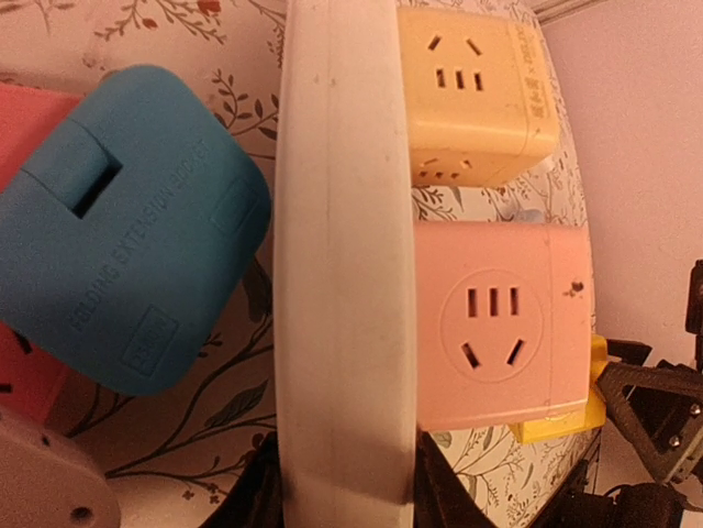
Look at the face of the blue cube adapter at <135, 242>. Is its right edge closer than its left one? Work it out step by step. Normal (right, down, forward): [0.76, 0.02, -0.65]
Result: No.
